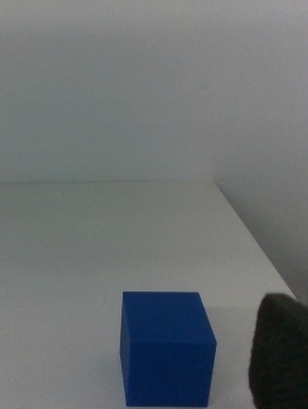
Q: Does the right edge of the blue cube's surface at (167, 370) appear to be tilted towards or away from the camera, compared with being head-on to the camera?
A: Away from the camera
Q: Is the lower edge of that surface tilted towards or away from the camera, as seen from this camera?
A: Away from the camera
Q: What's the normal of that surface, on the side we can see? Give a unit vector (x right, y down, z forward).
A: [0.12, 0.45, -0.89]
